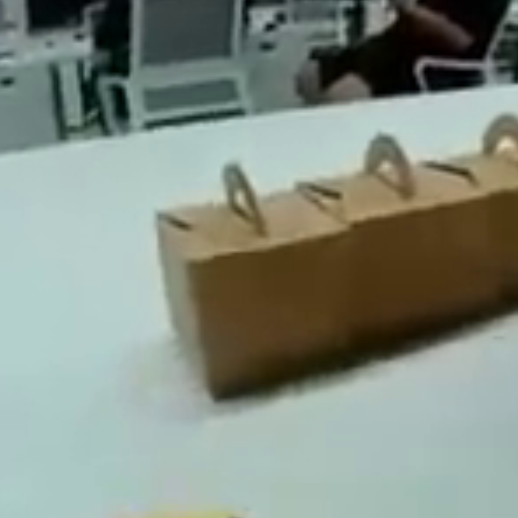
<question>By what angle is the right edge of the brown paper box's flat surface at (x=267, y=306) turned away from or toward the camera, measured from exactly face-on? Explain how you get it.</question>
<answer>Normal (right, down, forward): [0.35, 0.30, -0.89]
Result: 23 deg away from the camera</answer>
